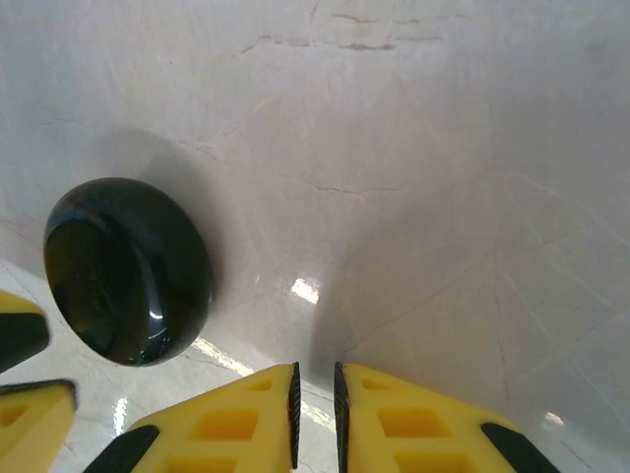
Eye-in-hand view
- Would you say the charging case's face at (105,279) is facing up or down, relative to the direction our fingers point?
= Up
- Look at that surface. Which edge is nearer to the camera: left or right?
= The right edge
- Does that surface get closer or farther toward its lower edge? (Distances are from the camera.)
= Farther
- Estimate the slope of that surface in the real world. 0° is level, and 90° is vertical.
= 3 degrees
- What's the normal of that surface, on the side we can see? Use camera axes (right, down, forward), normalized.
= (-0.39, 0.24, -0.89)
